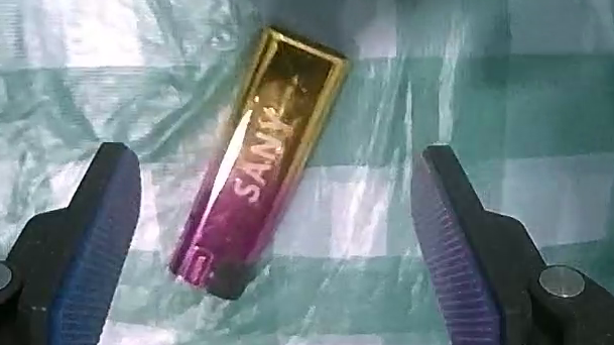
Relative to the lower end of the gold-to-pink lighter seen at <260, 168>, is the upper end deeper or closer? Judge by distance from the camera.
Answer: Closer
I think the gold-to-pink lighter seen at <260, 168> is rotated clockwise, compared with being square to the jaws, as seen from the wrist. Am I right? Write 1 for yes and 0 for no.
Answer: 1
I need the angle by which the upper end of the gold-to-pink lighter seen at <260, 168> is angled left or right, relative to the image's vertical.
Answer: Right by 23°
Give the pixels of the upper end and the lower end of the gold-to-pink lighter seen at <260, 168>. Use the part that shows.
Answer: <313, 42> and <205, 293>
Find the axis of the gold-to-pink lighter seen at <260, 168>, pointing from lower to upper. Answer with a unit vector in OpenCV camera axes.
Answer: x=0.38, y=-0.85, z=-0.37
